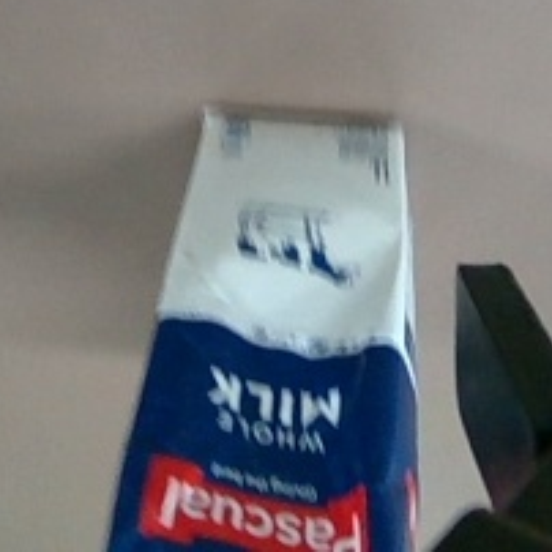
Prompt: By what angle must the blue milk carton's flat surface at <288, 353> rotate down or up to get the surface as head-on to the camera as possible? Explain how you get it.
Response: Normal (right, down, forward): x=0.03, y=-0.74, z=-0.67
Result: Turn it down by 45 degrees.

